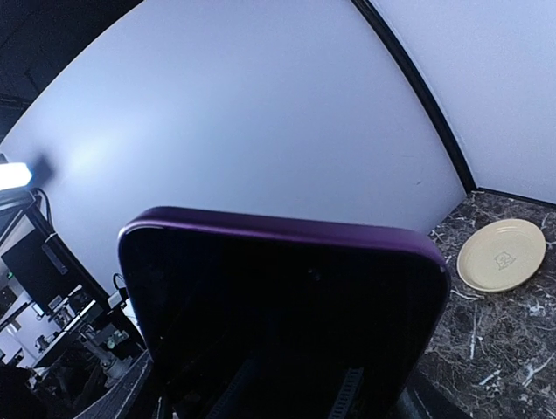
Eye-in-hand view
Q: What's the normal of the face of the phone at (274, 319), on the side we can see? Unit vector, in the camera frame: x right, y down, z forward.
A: x=-0.11, y=0.39, z=-0.92
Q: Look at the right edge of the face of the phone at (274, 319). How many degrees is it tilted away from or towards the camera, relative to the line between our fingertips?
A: 7 degrees towards
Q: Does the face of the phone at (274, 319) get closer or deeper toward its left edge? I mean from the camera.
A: deeper
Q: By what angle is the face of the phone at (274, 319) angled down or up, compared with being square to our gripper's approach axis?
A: 3 degrees up
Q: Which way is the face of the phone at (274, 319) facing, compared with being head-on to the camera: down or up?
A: down
